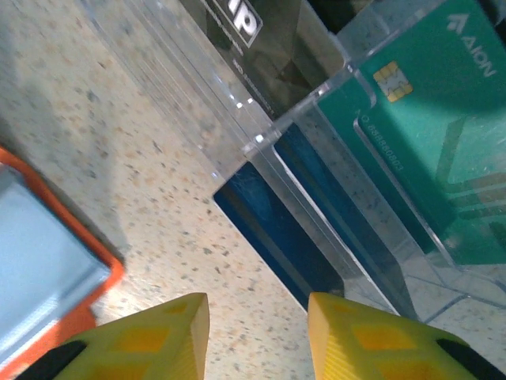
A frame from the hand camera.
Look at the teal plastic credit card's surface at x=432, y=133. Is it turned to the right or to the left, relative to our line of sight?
left
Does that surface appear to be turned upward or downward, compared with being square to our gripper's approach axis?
down
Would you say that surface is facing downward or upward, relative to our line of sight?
down
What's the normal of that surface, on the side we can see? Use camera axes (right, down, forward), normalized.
[-0.62, 0.60, -0.51]
